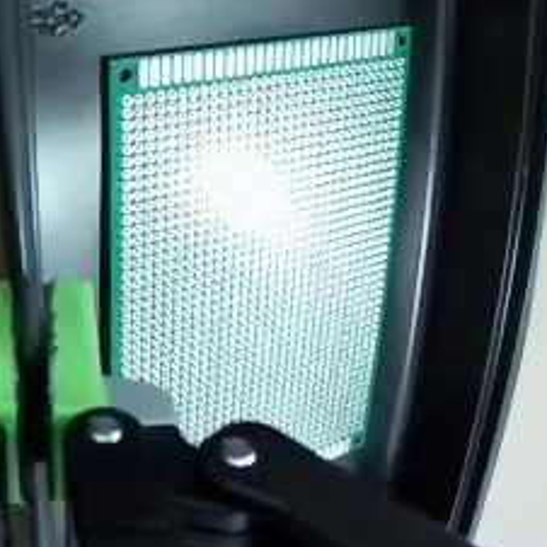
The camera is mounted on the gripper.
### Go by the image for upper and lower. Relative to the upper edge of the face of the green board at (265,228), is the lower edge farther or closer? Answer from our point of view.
farther

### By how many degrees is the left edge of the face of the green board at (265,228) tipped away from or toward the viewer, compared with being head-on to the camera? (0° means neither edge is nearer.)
36° toward

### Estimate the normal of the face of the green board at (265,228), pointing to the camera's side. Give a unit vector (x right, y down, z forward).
(0.55, 0.39, -0.74)

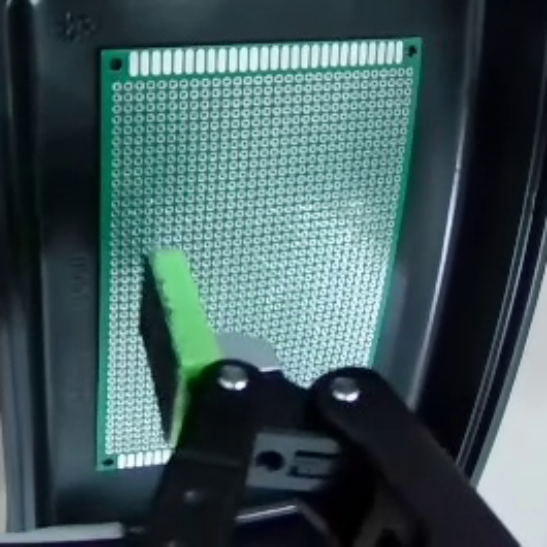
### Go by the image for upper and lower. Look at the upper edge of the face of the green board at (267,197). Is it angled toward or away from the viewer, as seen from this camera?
toward

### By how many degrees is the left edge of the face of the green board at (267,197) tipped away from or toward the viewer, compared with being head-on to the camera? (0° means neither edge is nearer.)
23° toward

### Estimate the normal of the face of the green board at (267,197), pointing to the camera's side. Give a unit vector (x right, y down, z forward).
(0.35, 0.49, -0.80)

